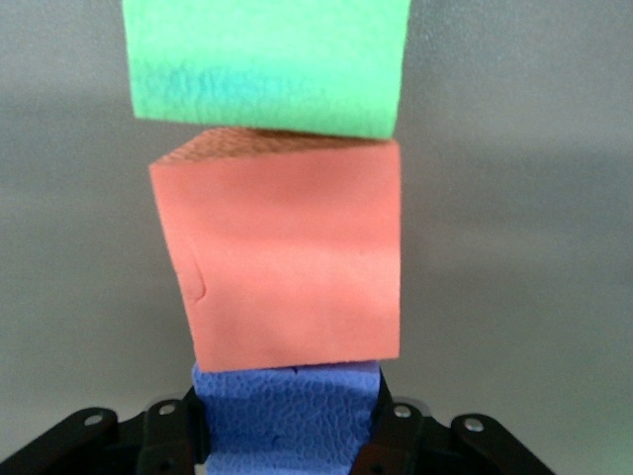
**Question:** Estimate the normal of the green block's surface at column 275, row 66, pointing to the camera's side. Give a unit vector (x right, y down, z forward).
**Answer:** [0.02, 0.45, -0.89]

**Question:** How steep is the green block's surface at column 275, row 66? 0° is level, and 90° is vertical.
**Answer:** 4°

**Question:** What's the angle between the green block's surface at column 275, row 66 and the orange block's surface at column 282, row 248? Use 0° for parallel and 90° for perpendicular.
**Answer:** 4°

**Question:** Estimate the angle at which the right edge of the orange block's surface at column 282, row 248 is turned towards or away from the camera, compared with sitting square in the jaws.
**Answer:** 1° away

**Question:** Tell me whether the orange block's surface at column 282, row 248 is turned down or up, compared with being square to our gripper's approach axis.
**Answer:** down

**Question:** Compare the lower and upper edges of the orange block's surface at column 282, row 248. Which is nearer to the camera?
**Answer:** upper

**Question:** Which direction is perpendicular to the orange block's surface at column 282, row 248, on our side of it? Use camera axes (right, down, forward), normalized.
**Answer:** [0.02, 0.38, -0.92]

